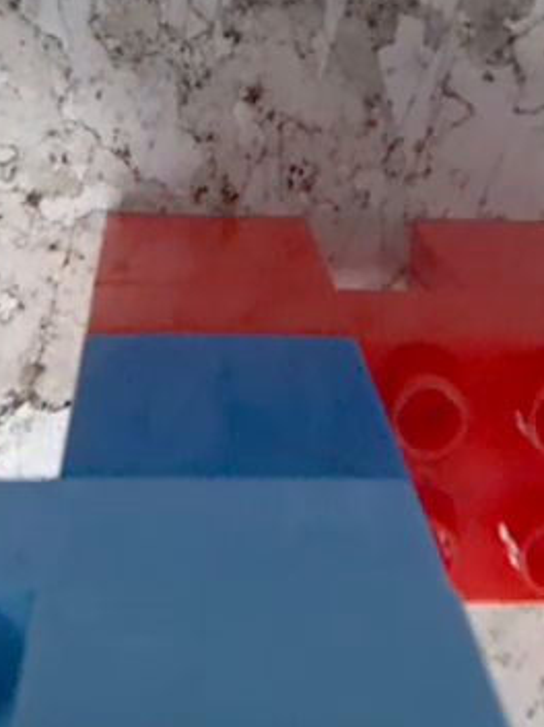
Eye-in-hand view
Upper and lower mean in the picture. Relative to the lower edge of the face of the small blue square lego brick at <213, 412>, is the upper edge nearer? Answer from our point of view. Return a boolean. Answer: False
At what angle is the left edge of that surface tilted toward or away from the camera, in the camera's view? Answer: Away by 3°.
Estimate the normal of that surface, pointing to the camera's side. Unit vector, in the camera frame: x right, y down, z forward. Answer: x=0.00, y=-0.93, z=-0.38
